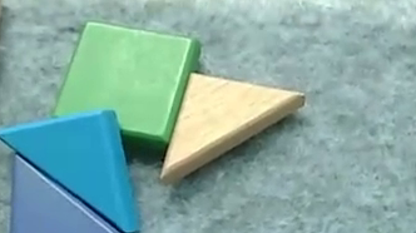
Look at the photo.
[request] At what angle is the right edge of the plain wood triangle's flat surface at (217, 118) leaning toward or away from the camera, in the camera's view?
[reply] 5 degrees toward
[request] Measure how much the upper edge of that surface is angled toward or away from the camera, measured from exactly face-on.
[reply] 25 degrees away
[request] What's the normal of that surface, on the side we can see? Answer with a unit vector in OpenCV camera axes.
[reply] [-0.09, -0.42, -0.90]
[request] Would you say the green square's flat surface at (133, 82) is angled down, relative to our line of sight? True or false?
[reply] False
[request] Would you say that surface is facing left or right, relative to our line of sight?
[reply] Left
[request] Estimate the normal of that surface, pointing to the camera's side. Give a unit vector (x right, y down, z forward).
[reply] [-0.18, -0.45, -0.88]
